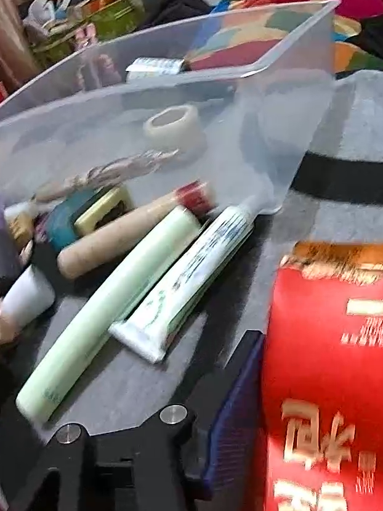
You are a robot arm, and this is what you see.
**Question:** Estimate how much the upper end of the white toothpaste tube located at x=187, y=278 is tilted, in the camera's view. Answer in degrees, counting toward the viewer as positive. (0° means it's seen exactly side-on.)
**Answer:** -18

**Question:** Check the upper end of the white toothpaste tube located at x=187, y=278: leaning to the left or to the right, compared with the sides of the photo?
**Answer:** right

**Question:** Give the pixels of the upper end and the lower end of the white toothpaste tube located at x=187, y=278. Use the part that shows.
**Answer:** x=247, y=206 and x=132, y=353

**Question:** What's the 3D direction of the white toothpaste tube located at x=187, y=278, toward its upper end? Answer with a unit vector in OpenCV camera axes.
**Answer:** (0.62, -0.71, 0.33)

